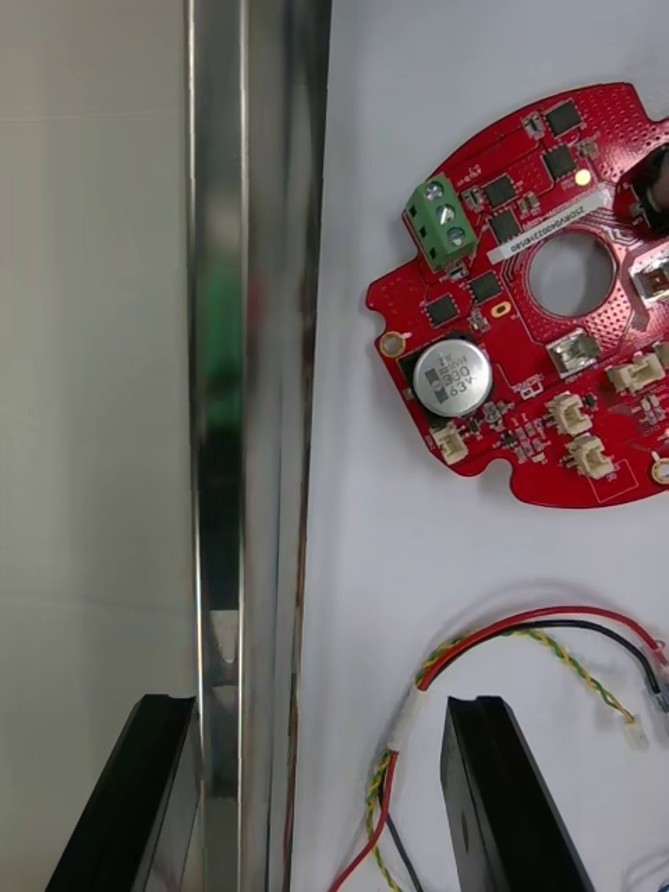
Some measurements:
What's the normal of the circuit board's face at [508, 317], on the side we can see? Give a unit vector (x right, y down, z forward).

x=-0.11, y=0.15, z=-0.98

